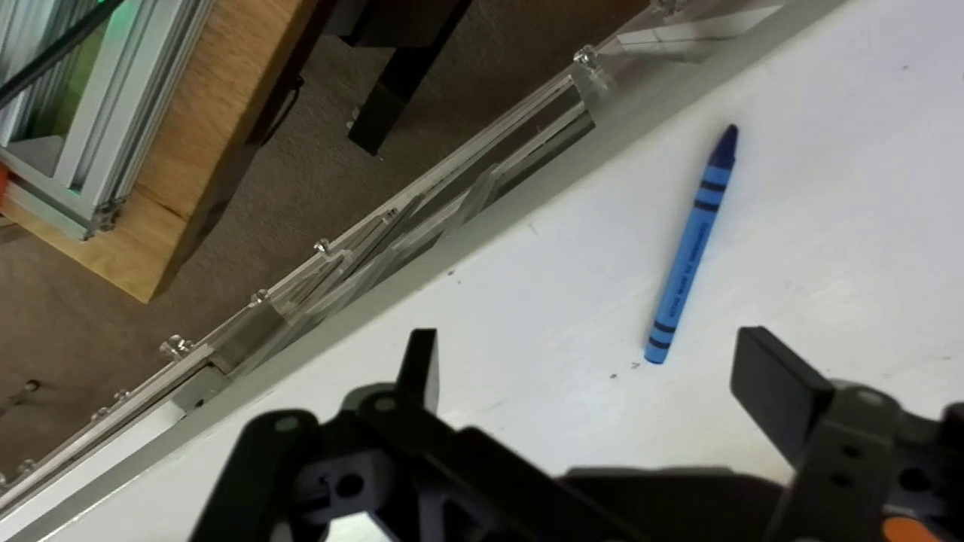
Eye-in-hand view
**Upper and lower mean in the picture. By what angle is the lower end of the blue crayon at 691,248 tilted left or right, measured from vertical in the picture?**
left by 19 degrees

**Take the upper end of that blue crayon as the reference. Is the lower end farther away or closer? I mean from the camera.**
farther away

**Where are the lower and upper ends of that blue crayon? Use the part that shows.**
652,362 and 733,125

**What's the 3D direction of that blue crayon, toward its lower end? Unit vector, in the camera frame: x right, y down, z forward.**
x=-0.18, y=0.92, z=0.35

